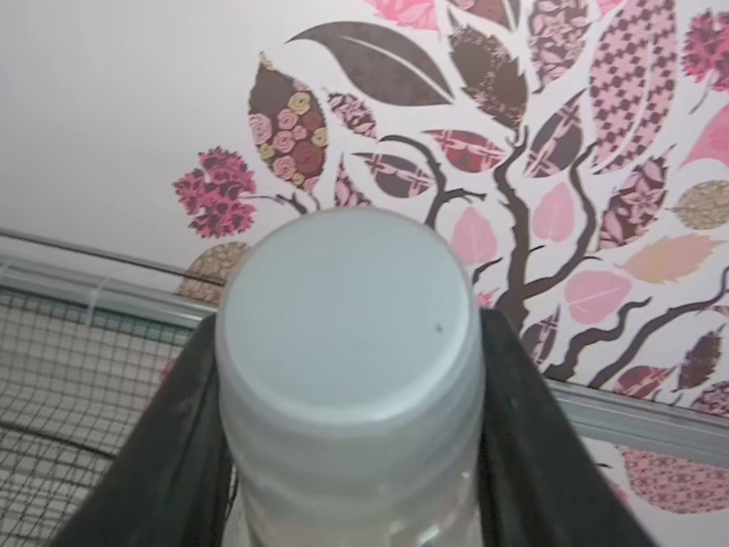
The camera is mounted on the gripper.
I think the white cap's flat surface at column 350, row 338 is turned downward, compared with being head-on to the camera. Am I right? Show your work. Normal (right, down, forward): x=-0.01, y=-0.58, z=-0.81
Result: Nope.
